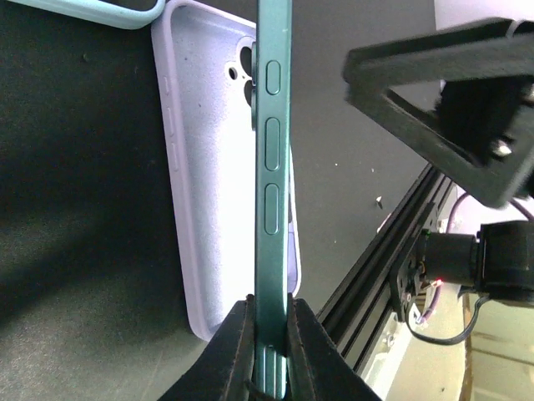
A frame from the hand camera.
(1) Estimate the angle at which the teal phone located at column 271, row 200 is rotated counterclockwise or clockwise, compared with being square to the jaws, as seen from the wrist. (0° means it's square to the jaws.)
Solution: 1 degree clockwise
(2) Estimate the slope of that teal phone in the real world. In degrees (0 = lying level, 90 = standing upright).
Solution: 5 degrees
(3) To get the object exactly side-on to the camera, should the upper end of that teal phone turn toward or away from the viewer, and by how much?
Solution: turn it 9 degrees away from the viewer
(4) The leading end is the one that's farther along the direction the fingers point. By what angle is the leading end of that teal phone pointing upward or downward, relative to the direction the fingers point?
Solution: 72 degrees upward
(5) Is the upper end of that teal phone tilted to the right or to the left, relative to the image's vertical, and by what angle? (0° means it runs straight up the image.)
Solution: 1 degree to the right
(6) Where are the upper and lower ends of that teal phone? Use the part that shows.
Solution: column 274, row 0 and column 268, row 397
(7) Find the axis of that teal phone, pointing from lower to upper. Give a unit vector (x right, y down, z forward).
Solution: x=0.01, y=-0.99, z=-0.12
